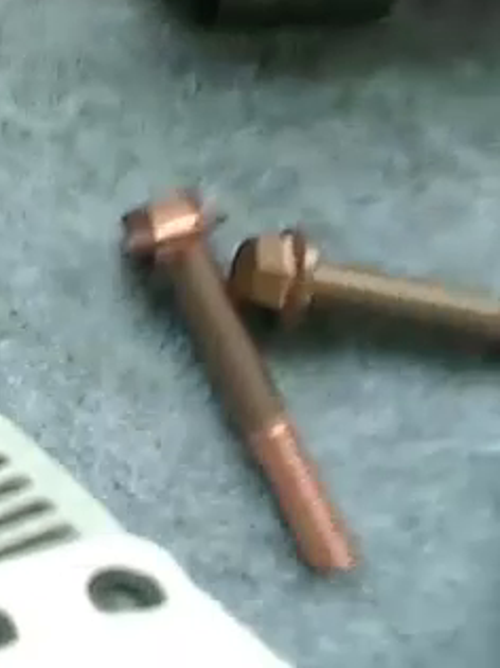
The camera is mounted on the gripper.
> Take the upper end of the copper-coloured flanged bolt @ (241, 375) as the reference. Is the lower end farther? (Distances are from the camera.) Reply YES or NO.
YES
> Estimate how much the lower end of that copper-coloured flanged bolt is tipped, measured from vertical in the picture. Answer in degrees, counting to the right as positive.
25
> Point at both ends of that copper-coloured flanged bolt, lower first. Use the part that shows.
(334, 572) and (159, 201)
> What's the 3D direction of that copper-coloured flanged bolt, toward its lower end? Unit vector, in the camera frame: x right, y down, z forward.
(0.38, 0.92, 0.10)
